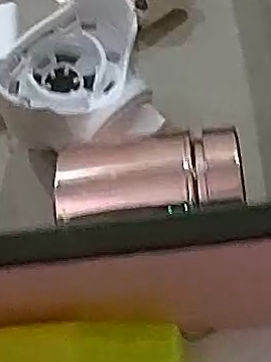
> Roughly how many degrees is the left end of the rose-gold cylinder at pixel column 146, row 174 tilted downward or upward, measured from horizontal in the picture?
8 deg down
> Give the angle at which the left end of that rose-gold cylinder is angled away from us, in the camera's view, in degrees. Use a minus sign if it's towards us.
8
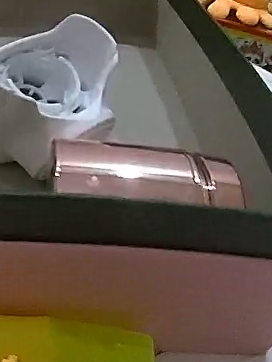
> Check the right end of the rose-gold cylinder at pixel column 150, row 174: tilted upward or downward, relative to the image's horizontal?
Down
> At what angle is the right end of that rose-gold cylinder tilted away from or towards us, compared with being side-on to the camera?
10 deg away
